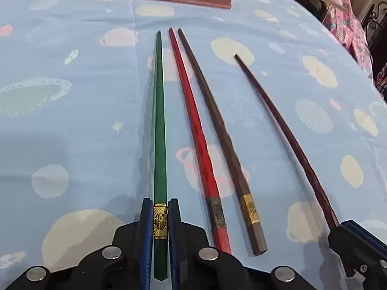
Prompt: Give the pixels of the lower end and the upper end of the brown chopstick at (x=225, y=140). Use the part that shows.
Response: (x=261, y=253) and (x=178, y=29)

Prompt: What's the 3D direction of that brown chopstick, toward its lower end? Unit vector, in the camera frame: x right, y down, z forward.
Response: [0.24, 0.82, -0.52]

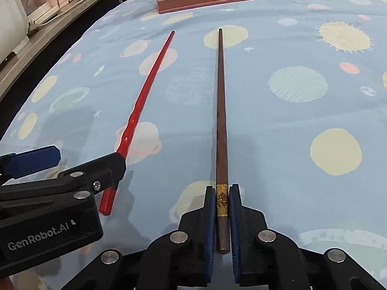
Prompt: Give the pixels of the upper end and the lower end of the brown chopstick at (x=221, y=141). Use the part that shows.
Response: (x=220, y=28) and (x=223, y=254)

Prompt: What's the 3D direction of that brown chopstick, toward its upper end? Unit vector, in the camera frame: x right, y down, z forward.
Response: [0.07, -0.80, 0.60]

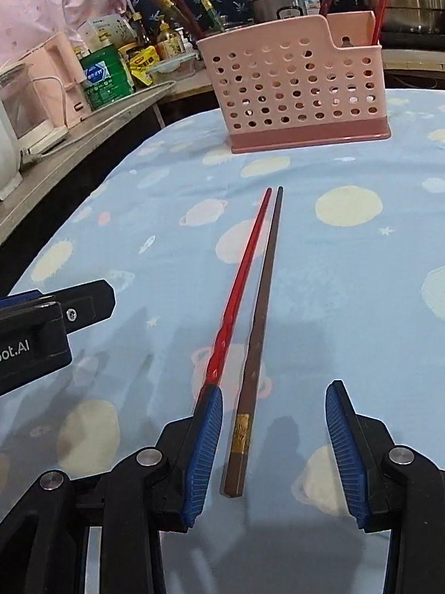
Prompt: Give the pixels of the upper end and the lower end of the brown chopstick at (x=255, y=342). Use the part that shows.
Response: (x=280, y=186) and (x=233, y=497)

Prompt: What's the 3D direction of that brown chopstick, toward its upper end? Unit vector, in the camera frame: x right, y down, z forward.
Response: [0.19, -0.75, 0.64]

